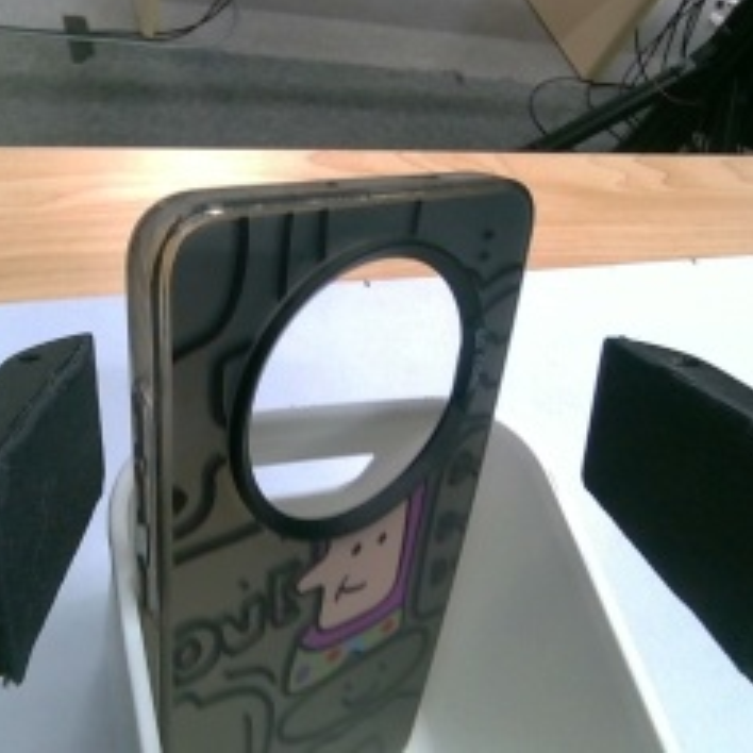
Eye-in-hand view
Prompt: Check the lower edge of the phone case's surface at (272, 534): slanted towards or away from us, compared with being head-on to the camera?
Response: away

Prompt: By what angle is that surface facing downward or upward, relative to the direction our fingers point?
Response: down by 11 degrees

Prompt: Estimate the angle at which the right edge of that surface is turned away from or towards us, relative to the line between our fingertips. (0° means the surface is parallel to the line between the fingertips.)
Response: away by 33 degrees

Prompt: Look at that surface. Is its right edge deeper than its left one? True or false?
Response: true

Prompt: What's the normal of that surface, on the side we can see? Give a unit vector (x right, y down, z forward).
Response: [0.65, 0.40, -0.64]

